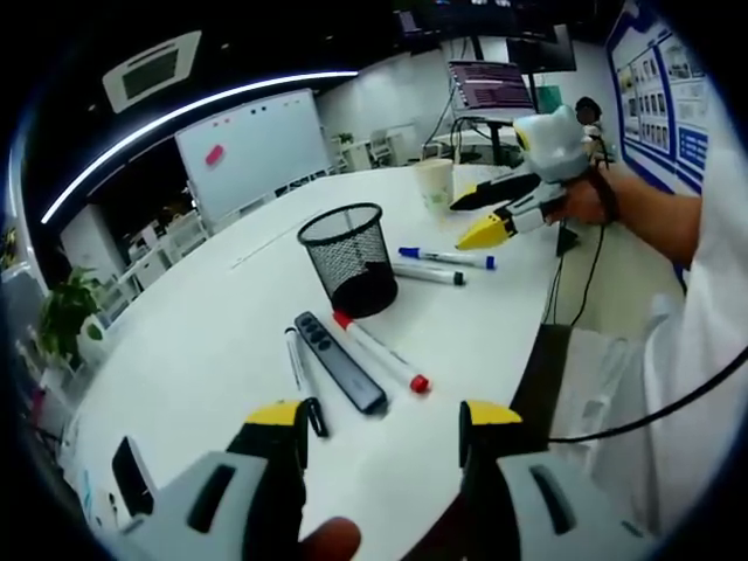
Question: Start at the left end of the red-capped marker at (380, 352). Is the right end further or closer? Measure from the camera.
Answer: closer

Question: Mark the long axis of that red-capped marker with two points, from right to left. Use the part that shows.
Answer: (427, 391) and (334, 311)

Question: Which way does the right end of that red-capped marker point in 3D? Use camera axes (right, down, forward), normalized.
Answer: x=0.60, y=0.35, z=-0.72

